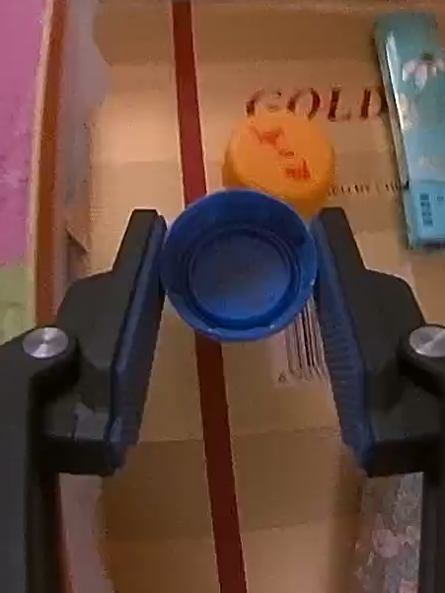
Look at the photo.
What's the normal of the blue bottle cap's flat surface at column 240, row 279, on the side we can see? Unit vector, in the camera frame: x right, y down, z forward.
(-0.05, -0.09, -1.00)
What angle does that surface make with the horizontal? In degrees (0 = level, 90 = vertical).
12°.
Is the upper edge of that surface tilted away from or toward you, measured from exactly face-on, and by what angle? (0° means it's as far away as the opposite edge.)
7° away.
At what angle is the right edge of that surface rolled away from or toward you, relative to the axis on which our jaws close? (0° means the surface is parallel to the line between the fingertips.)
2° toward.
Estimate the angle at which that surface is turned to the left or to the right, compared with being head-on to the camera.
1° left.
